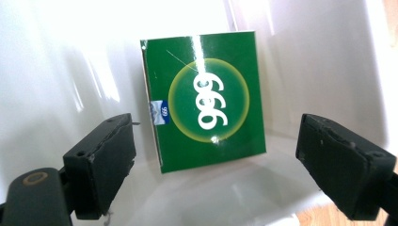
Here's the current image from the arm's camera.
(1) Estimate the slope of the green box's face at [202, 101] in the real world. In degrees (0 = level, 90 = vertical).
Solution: 0°
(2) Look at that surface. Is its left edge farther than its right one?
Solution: no
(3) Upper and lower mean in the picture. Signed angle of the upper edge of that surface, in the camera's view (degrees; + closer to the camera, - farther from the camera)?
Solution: 2
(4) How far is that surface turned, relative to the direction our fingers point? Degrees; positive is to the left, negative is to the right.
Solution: -11
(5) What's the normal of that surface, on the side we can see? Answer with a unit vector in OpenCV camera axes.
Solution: [0.19, 0.09, -0.98]
